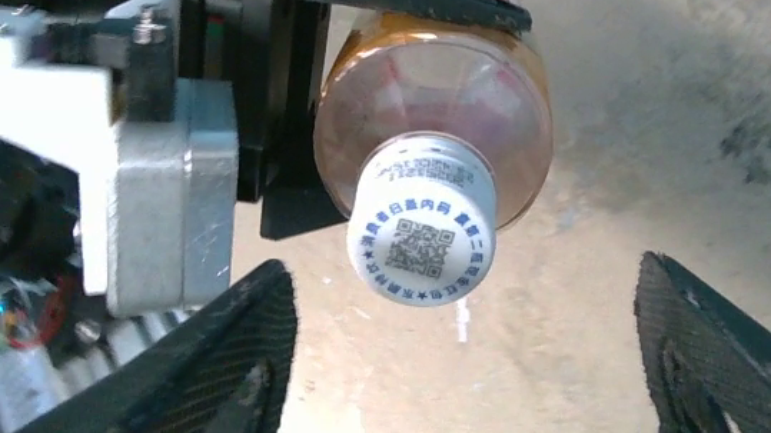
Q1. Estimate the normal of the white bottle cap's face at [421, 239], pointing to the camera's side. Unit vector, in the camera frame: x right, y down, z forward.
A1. x=-0.14, y=0.52, z=-0.84

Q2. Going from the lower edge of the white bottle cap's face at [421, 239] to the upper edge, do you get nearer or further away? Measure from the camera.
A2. nearer

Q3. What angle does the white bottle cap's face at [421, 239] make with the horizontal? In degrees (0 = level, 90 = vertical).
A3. 52°

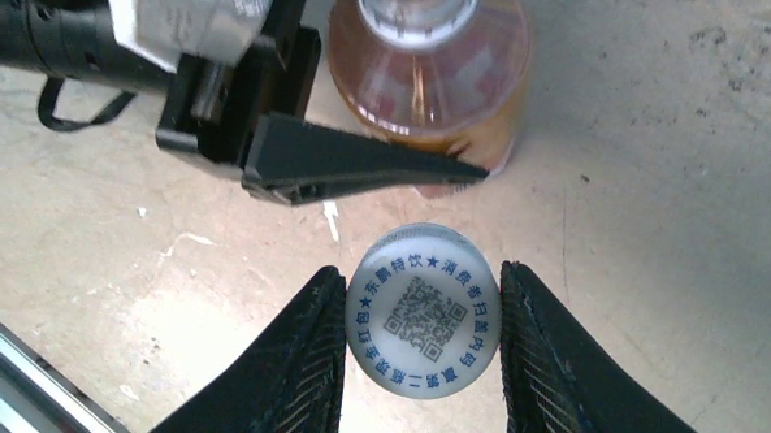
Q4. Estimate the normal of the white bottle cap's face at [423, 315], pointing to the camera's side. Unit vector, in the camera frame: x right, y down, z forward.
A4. x=-0.04, y=0.16, z=-0.99

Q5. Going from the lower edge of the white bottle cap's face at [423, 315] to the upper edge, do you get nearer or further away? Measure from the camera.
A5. nearer

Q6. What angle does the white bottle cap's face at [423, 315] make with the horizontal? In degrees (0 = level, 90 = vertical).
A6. 15°

